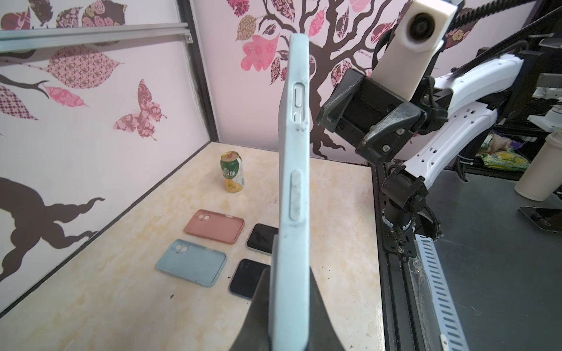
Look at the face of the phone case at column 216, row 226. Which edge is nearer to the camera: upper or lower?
Lower.

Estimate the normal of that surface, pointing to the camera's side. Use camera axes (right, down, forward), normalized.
x=-0.02, y=-0.80, z=-0.60

